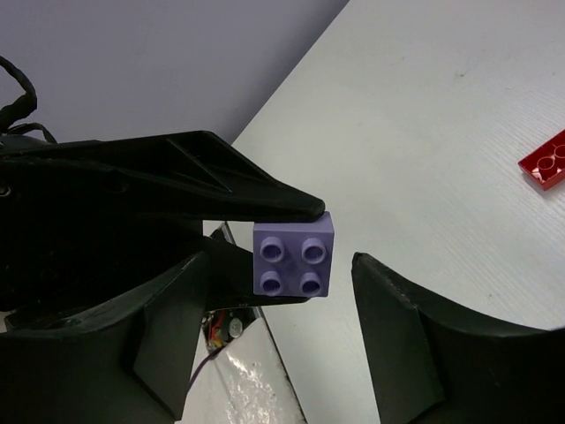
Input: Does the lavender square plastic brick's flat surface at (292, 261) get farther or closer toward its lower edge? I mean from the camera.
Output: Farther.
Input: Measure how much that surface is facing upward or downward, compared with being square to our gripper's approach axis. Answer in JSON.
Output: {"direction": "up", "degrees": 24}
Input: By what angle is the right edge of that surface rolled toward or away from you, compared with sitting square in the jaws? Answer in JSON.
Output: {"direction": "toward", "degrees": 5}
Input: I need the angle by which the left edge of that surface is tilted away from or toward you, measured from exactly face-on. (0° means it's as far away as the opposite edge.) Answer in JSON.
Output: {"direction": "away", "degrees": 5}
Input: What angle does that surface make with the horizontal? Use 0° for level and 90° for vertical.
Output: 55 deg.
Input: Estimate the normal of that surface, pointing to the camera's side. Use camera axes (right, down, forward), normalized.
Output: [-0.10, 0.42, -0.90]
